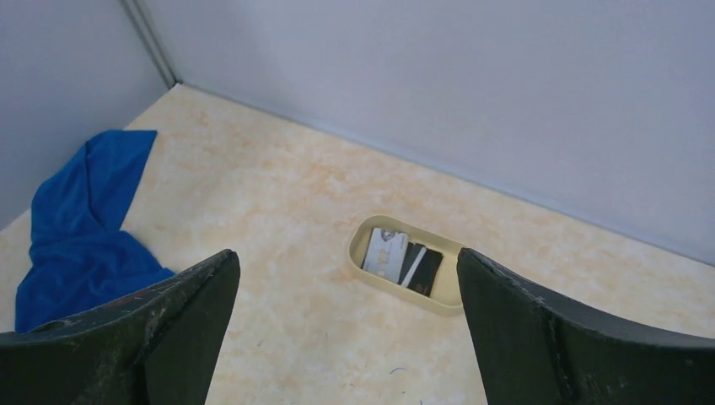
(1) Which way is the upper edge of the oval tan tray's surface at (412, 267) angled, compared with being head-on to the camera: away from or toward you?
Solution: away
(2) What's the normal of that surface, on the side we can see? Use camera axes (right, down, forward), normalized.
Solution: (0.08, -0.55, -0.83)
